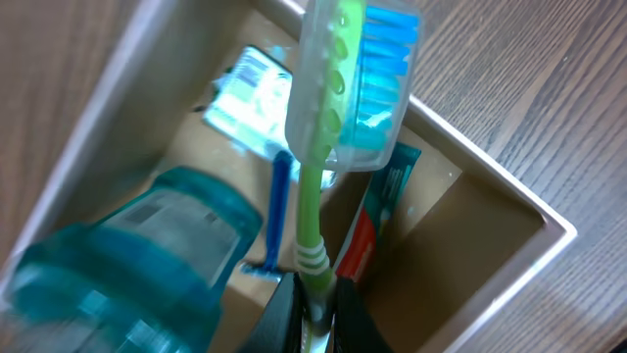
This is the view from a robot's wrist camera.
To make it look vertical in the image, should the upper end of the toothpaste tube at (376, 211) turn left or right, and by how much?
Turn it left by 26 degrees.

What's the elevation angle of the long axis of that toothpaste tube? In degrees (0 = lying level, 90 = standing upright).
9 degrees.

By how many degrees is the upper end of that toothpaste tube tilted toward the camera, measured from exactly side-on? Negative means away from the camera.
7

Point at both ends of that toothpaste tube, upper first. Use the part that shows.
(408, 145) and (344, 278)

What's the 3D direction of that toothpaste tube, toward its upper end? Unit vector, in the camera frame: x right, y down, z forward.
(0.41, -0.91, -0.11)

